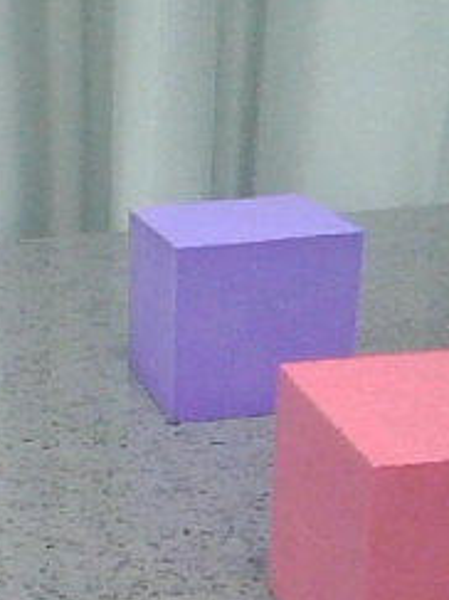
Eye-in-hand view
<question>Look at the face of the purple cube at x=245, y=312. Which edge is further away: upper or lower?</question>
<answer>The lower edge.</answer>
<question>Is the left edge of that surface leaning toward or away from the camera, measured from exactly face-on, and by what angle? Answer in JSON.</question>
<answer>{"direction": "toward", "degrees": 19}</answer>
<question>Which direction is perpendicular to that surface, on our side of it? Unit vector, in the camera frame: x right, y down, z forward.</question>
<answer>[0.29, 0.29, -0.91]</answer>
